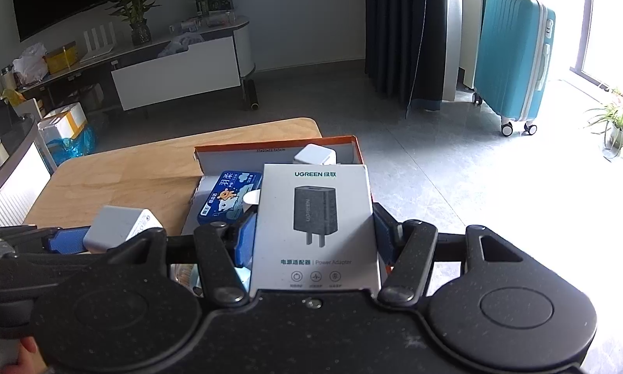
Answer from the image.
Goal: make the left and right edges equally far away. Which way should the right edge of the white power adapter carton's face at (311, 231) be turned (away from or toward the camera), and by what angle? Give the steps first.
Normal (right, down, forward): x=-0.02, y=-0.57, z=-0.82
Result: Turn it 1 degree away from the camera.

